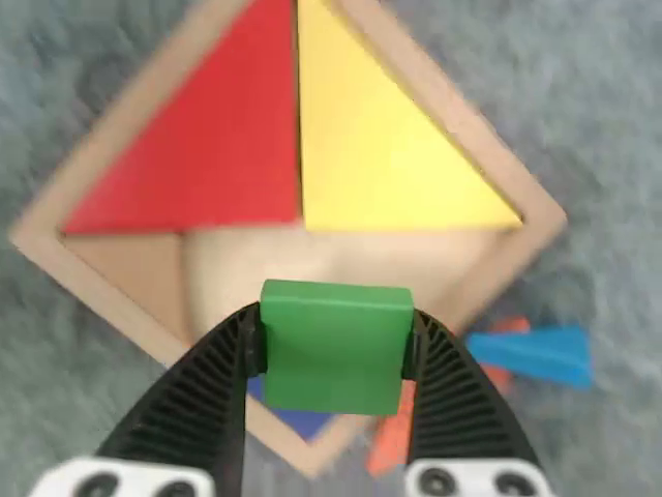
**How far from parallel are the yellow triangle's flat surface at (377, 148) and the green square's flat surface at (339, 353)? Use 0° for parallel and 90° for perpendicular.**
12°

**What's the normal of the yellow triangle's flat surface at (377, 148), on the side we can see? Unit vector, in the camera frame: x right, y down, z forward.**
(0.05, 0.22, -0.97)

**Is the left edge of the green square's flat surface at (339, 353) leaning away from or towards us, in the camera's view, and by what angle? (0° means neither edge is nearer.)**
away by 4°

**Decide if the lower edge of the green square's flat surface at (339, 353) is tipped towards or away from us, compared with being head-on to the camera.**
away

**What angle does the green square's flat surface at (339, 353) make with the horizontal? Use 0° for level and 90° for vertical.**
14°

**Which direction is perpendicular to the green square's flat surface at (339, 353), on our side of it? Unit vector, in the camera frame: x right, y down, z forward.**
(-0.07, 0.39, -0.92)

